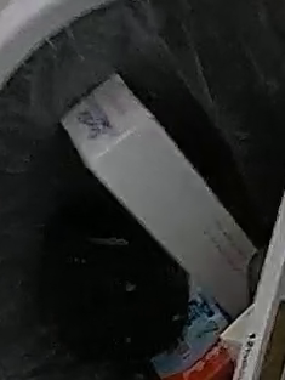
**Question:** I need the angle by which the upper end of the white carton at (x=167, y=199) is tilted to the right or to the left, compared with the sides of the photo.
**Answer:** Left by 39°

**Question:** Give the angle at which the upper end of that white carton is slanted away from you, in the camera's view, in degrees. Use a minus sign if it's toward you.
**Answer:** -27

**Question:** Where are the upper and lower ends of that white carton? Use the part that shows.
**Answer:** (x=85, y=95) and (x=250, y=302)

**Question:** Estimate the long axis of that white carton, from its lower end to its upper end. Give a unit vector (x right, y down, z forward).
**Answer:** x=-0.58, y=-0.71, z=-0.41

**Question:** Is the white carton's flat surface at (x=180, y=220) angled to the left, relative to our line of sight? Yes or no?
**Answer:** No

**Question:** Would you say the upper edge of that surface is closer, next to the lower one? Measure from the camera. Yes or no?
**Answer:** Yes

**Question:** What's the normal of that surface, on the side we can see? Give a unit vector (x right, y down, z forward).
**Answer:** x=0.31, y=0.27, z=-0.91

